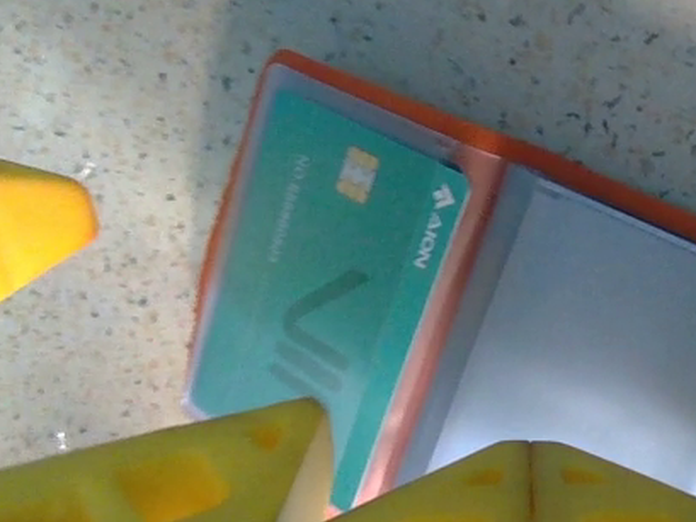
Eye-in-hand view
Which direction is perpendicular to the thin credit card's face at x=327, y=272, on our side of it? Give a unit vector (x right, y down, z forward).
[-0.64, 0.07, -0.77]

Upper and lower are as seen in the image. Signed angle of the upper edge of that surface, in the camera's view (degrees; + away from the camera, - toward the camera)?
-6

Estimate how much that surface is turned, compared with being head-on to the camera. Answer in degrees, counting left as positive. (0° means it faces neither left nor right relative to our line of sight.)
41

